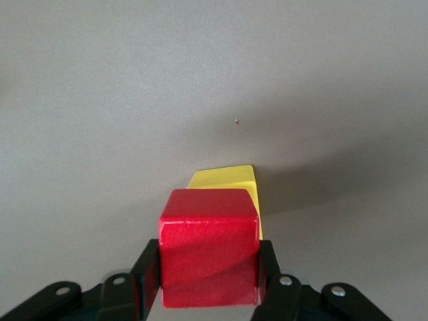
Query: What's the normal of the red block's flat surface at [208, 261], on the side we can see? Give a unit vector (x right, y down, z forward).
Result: x=-0.01, y=0.17, z=-0.99
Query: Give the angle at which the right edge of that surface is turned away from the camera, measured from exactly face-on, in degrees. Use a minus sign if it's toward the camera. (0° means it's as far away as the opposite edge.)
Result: -2
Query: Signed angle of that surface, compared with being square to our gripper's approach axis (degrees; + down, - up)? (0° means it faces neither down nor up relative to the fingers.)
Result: 2
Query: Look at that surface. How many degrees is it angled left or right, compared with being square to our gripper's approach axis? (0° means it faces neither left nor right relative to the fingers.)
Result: Right by 2°
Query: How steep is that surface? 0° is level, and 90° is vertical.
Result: 5°
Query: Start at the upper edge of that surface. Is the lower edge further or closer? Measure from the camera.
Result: Further
